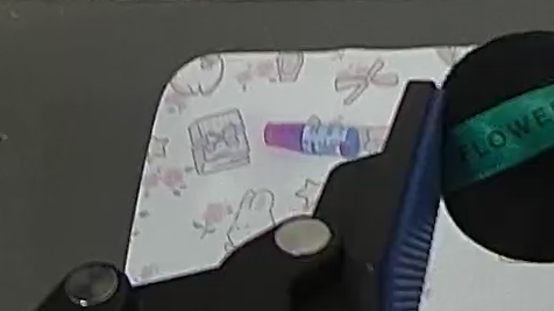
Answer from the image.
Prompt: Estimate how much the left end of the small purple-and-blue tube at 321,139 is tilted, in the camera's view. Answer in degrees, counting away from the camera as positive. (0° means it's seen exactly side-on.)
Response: 16

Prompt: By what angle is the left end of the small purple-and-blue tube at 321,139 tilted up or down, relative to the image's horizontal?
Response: up by 3 degrees

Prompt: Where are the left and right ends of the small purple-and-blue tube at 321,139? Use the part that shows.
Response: 262,135 and 379,142

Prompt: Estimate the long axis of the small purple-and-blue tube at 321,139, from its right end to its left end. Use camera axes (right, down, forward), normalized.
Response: [-0.94, -0.05, 0.33]

